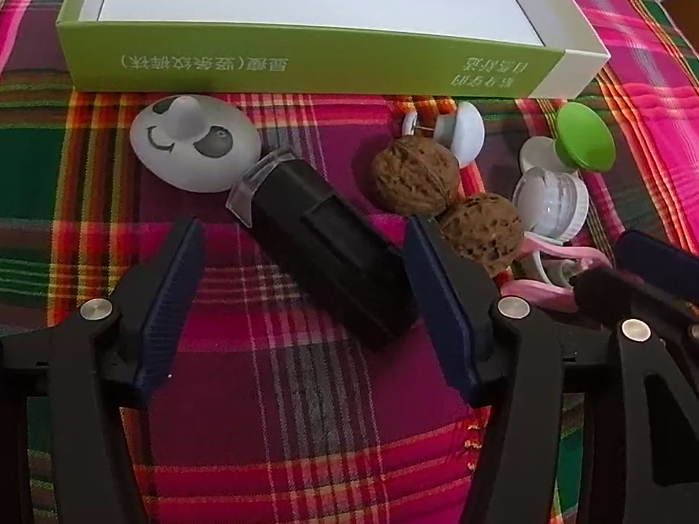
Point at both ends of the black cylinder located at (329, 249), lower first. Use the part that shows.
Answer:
(407, 330) and (253, 165)
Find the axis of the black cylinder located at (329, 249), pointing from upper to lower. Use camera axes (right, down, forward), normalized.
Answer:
(0.68, 0.73, 0.07)
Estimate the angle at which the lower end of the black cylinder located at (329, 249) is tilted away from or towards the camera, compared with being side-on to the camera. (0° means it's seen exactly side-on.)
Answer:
Away by 1°
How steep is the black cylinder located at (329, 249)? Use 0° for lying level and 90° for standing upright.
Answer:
6°
